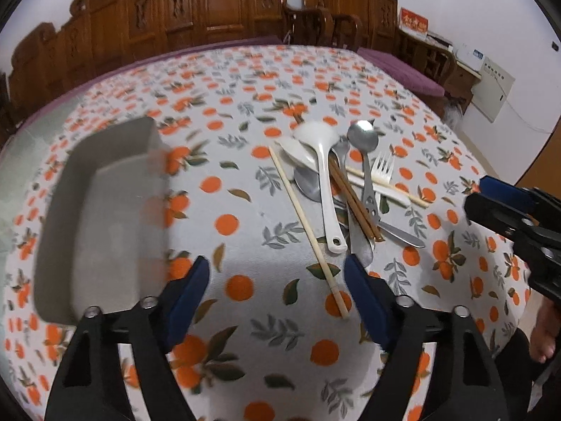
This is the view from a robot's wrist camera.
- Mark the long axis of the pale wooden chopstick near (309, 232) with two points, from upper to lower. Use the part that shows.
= (268, 146) and (347, 317)
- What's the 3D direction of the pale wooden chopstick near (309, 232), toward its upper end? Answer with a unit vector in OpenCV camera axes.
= (-0.33, -0.80, 0.49)
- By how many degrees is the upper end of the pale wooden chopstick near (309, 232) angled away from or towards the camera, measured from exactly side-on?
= 26° away from the camera.
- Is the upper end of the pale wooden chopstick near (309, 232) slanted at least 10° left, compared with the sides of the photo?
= Yes.
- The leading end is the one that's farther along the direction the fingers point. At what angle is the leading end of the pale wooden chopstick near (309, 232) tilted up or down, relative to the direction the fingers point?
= 40° up.
